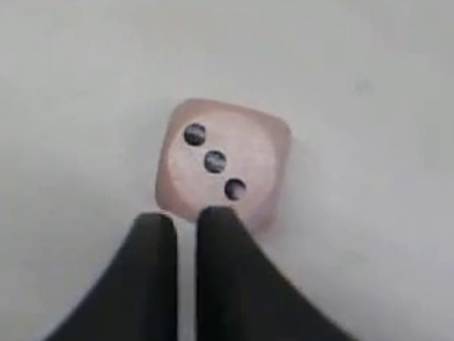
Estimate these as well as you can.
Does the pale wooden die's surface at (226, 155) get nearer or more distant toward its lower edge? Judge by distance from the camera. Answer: nearer
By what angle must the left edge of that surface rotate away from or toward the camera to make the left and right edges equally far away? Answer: turn it toward the camera by 3°
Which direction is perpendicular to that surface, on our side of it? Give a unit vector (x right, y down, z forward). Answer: [-0.04, -0.21, -0.98]
